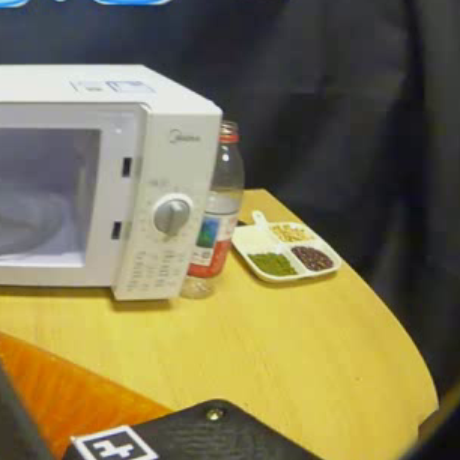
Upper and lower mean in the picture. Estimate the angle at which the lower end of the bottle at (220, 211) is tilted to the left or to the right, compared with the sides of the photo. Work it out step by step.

Ends: lower (195, 300); upper (234, 119)
Result: to the left by 12 deg

